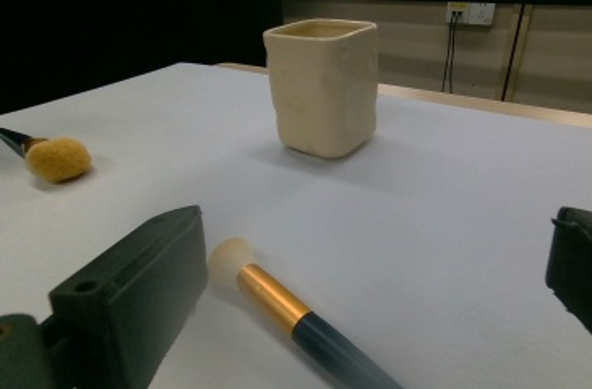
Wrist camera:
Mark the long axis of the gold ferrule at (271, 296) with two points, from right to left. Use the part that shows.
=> (300, 322) and (242, 270)
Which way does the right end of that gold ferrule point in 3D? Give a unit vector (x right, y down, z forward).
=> [0.66, 0.42, -0.62]
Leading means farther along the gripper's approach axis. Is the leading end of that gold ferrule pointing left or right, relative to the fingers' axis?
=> left
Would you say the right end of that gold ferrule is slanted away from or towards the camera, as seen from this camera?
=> towards
